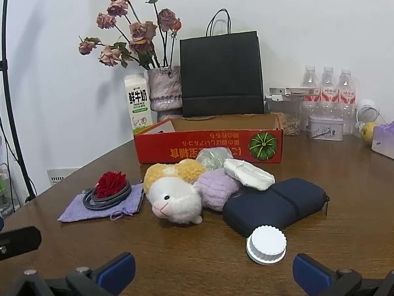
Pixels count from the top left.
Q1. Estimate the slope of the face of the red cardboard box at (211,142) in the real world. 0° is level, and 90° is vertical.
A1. 88 deg.

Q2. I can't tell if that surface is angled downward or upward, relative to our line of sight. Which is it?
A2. Down.

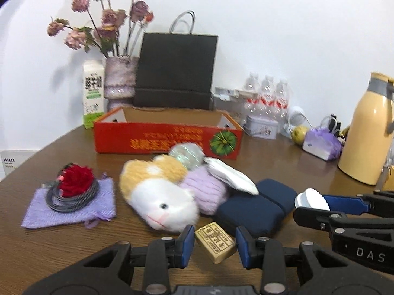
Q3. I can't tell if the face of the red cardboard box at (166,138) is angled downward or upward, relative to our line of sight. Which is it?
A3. Down.

